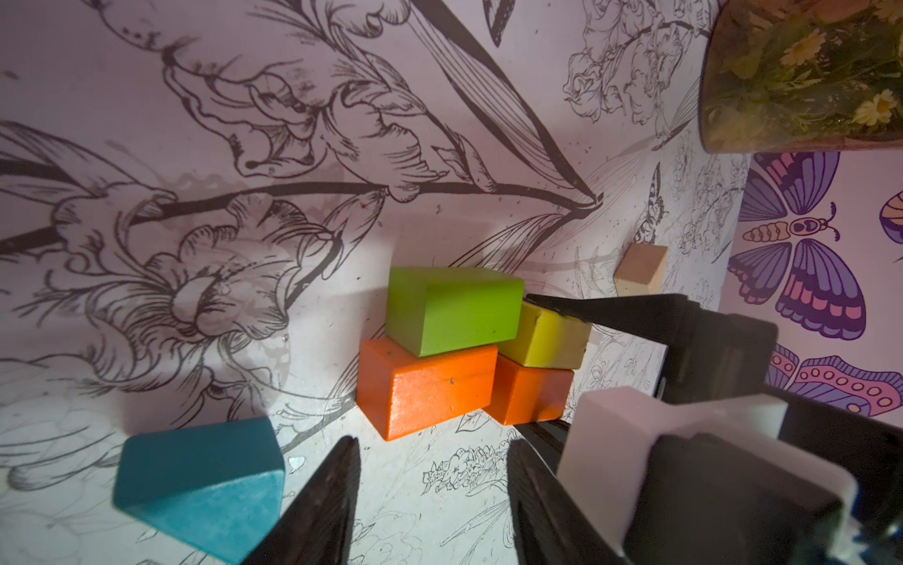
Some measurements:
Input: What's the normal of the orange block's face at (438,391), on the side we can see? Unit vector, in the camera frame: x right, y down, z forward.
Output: [0.63, 0.21, -0.75]
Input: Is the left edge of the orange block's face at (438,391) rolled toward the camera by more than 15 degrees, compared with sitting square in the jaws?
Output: Yes
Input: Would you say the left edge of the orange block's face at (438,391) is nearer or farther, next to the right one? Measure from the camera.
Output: Nearer
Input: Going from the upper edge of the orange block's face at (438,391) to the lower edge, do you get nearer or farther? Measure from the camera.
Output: Farther
